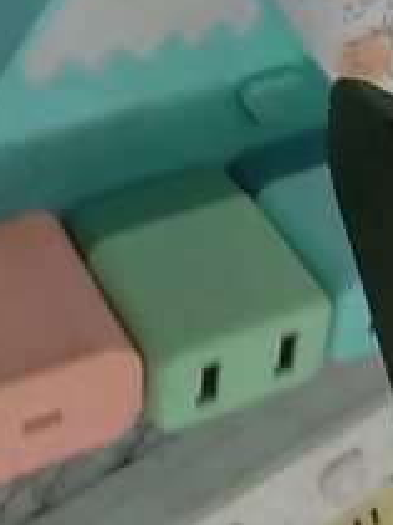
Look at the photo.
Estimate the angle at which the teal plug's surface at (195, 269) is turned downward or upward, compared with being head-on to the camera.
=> 39 degrees upward
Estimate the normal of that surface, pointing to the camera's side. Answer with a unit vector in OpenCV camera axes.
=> [0.08, -0.64, -0.76]
